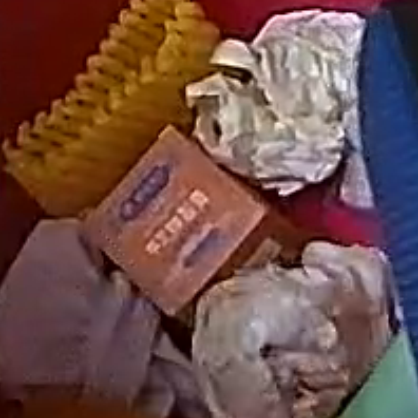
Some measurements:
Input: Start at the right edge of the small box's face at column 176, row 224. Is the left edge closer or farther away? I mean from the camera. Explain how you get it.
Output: Normal (right, down, forward): x=-0.38, y=-0.22, z=-0.90
Result: farther away
